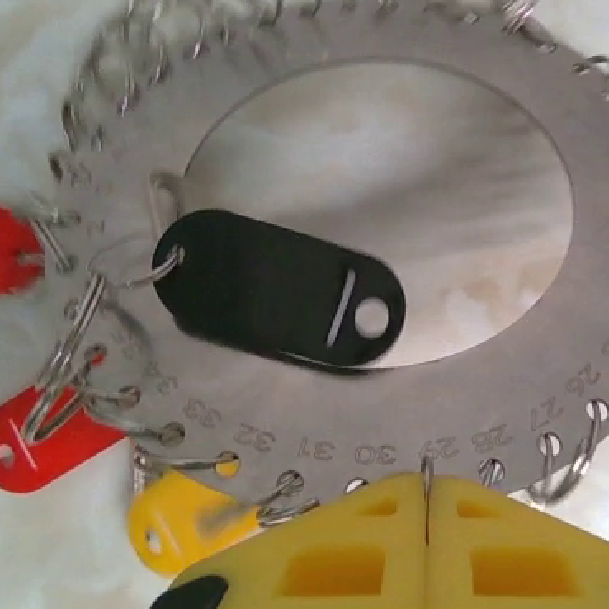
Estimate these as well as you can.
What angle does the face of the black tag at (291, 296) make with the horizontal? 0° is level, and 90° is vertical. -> 19°
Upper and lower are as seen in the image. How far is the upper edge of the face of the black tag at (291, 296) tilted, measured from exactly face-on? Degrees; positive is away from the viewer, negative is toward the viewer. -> 20
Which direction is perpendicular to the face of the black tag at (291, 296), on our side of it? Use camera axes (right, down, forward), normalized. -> [0.11, -0.32, -0.94]
